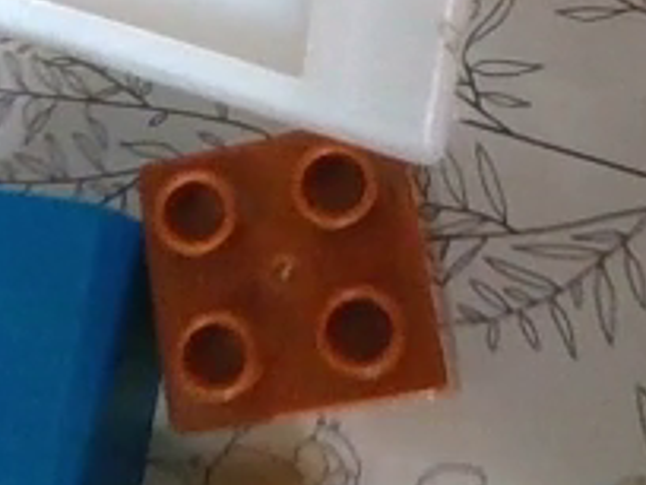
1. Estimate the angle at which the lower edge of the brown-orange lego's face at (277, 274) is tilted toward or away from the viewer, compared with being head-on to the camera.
Toward the viewer by 3 degrees.
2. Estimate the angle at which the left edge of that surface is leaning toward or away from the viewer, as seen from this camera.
Away from the viewer by 7 degrees.
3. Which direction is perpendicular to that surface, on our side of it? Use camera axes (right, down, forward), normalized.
(-0.09, -0.07, -0.99)
